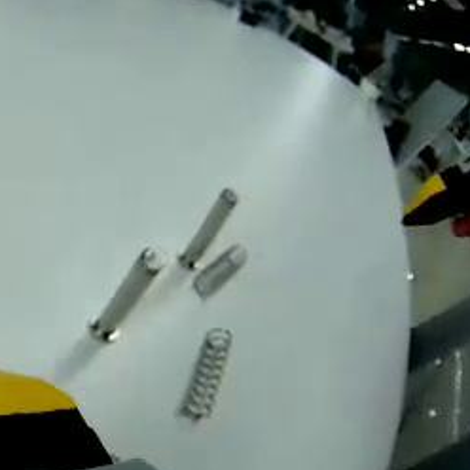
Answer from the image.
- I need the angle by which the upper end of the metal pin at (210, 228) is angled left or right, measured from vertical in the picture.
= 32° right.
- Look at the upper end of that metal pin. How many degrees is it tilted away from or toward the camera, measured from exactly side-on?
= 34° toward the camera.
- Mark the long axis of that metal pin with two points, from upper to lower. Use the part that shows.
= (233, 189) and (185, 266)
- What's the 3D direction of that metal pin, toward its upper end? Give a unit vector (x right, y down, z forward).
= [0.50, -0.68, -0.53]
